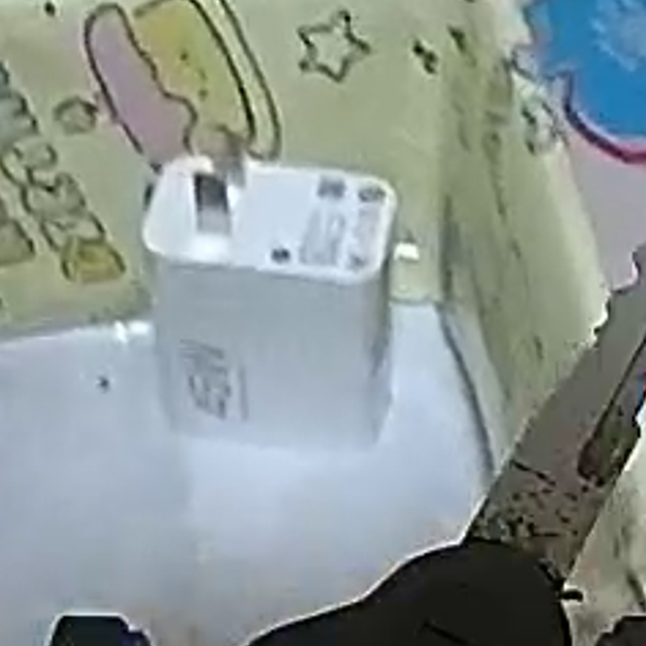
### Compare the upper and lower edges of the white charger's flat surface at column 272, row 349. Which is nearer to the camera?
Upper

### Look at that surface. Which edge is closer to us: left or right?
Right

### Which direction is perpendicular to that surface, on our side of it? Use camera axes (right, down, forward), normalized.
[-0.15, 0.76, -0.64]

